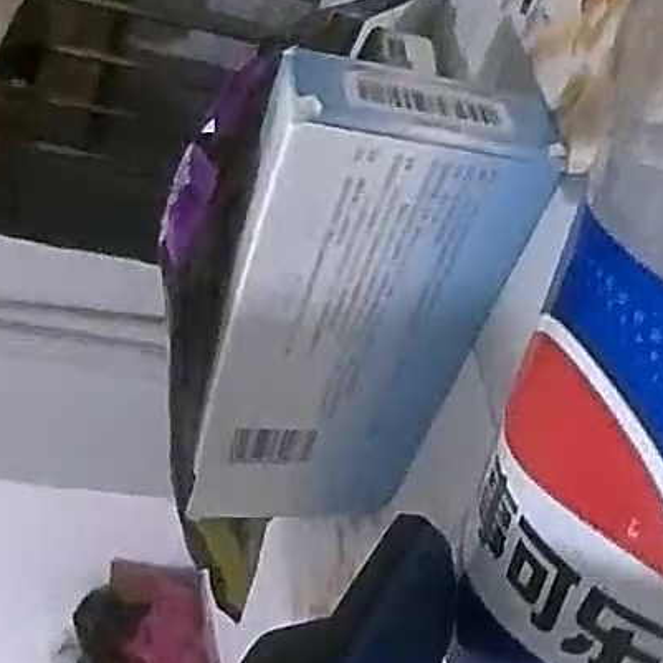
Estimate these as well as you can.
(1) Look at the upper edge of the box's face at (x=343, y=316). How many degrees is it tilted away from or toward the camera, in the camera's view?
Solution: 46 degrees toward the camera.
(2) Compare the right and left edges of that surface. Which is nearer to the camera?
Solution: The left edge.
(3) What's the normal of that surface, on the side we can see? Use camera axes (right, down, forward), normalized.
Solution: x=0.15, y=0.72, z=-0.67
